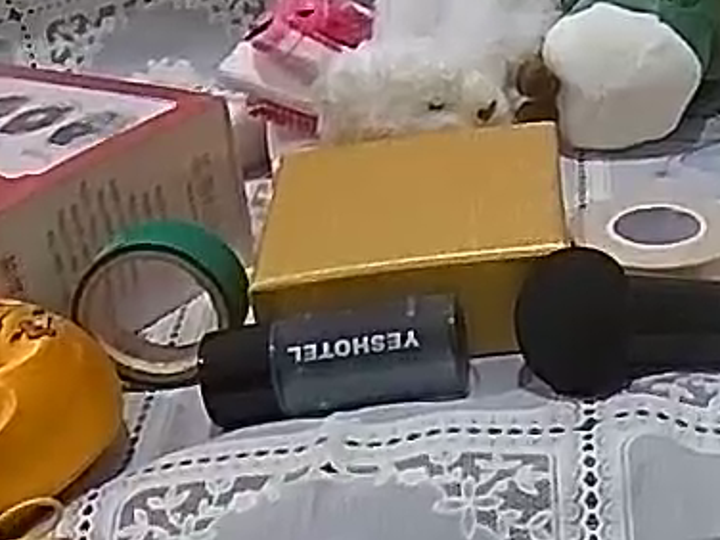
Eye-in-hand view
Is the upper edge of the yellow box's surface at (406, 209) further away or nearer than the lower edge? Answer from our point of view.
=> further away
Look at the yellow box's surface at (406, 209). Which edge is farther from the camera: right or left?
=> the left edge
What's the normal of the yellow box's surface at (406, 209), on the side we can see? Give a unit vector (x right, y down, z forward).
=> (-0.17, -0.84, -0.51)
